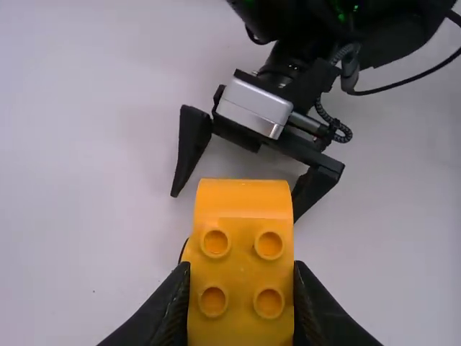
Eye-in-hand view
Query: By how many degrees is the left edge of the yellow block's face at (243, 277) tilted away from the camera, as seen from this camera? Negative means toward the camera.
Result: 2
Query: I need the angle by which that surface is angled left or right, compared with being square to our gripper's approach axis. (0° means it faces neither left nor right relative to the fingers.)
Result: 4° left
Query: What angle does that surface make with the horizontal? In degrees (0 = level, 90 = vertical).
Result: 15°
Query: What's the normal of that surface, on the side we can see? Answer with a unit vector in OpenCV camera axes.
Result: (-0.08, -0.22, -0.97)
